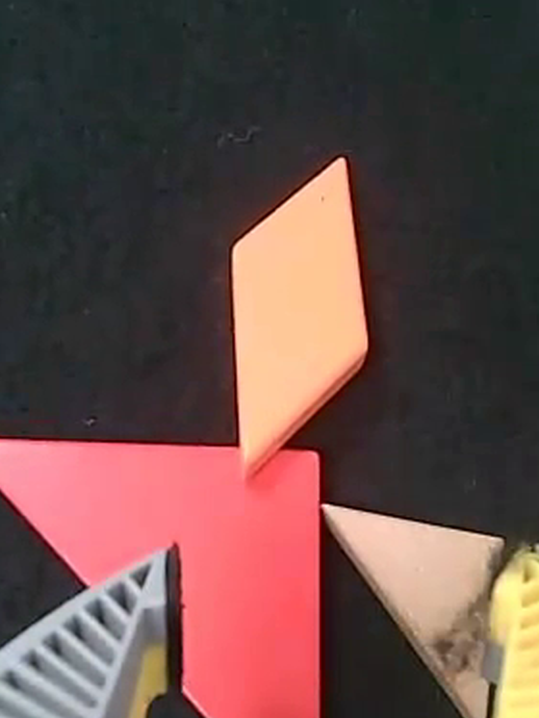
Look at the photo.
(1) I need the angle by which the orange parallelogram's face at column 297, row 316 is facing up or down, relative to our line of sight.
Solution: up by 29 deg
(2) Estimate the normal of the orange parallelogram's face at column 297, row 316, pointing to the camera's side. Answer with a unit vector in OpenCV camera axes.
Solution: x=-0.02, y=-0.44, z=-0.90
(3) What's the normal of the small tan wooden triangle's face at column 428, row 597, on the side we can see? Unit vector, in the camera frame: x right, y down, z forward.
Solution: x=0.02, y=-0.36, z=-0.93
